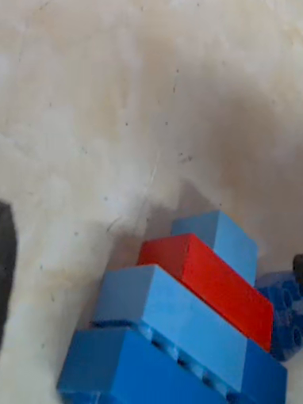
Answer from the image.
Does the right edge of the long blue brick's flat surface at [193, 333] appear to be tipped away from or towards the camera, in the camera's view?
Away from the camera
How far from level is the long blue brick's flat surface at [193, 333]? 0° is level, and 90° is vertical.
1 degree
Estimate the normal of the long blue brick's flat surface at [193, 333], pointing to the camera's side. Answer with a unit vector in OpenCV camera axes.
[0.69, -0.14, -0.71]
